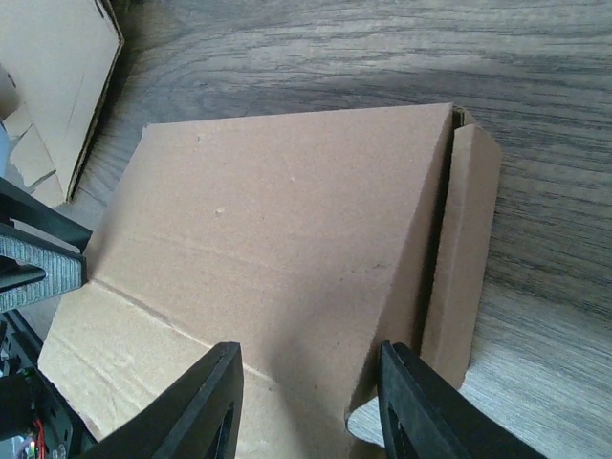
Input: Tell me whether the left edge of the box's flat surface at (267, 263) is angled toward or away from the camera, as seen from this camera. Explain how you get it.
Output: Normal (right, down, forward): [-0.55, -0.38, -0.74]
Result: Away from the camera.
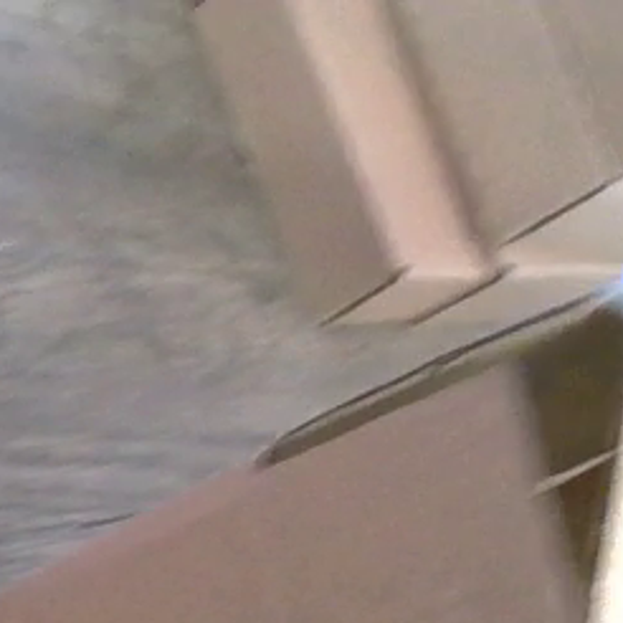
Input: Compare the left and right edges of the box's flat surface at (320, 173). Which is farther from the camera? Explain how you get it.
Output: Normal (right, down, forward): [-0.50, 0.03, -0.87]
Result: The left edge.
